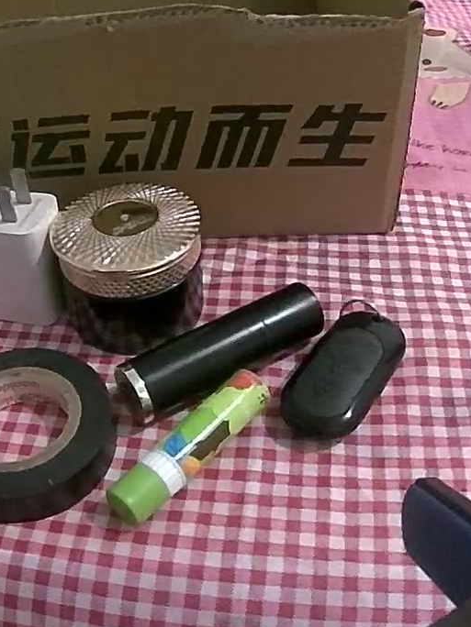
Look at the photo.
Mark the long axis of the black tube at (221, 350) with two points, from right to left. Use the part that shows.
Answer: (317, 298) and (124, 402)
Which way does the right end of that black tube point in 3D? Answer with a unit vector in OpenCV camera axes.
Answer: (0.81, -0.43, 0.40)
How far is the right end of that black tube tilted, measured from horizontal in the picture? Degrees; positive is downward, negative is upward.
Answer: -29
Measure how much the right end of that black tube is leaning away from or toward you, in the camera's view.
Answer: 21° away
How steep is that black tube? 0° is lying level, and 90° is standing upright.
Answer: 2°
